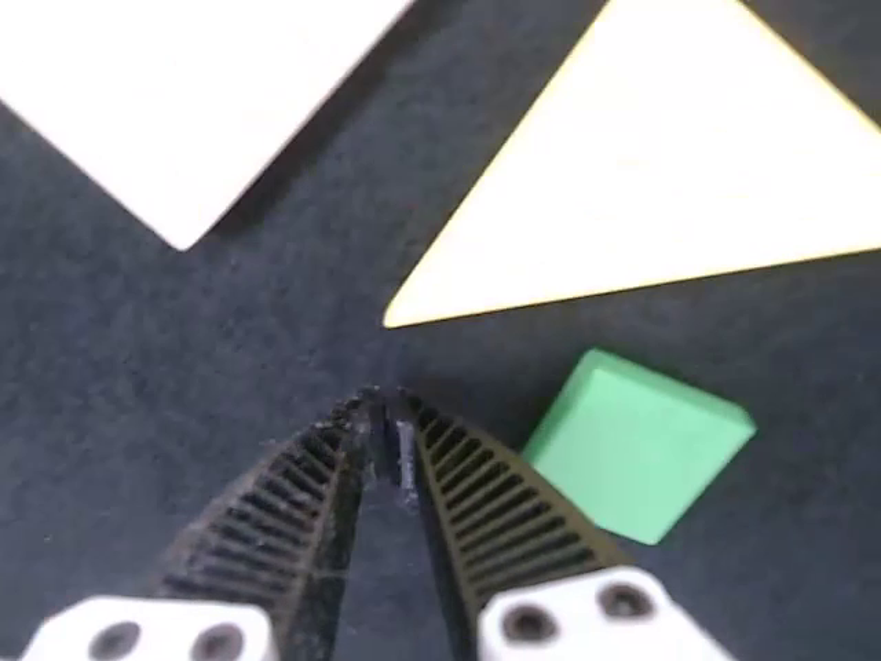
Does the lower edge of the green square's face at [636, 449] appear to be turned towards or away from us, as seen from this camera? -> Away
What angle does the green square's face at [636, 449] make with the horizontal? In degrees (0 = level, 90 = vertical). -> 2°
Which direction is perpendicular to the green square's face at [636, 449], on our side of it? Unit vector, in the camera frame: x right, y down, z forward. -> x=-0.04, y=0.46, z=-0.89
